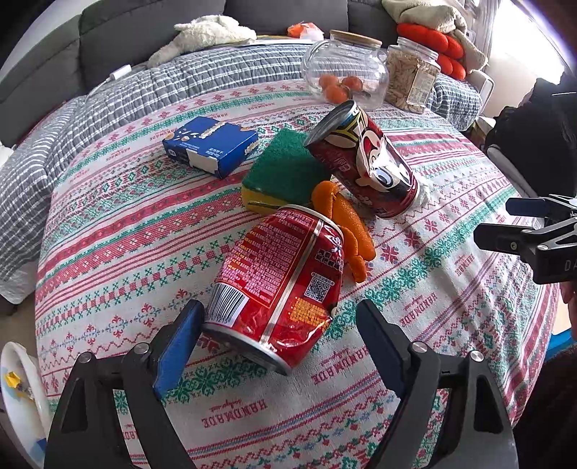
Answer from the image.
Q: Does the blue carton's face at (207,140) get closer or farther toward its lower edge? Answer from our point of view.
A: closer
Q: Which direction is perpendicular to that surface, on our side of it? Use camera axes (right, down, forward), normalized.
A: [0.06, -0.55, -0.83]
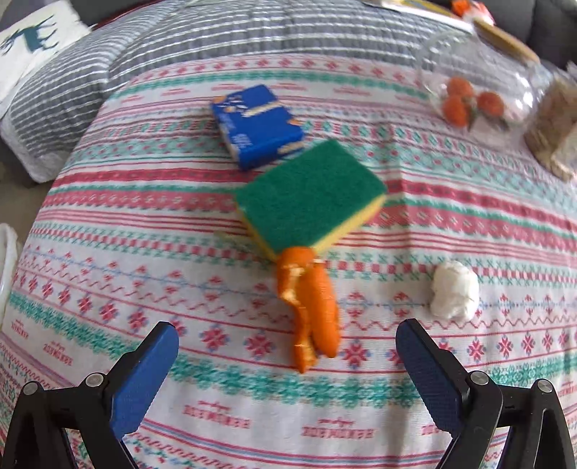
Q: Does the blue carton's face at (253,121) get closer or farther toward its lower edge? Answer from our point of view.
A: closer
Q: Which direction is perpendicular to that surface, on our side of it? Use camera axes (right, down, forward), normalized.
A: [-0.01, -0.46, -0.89]
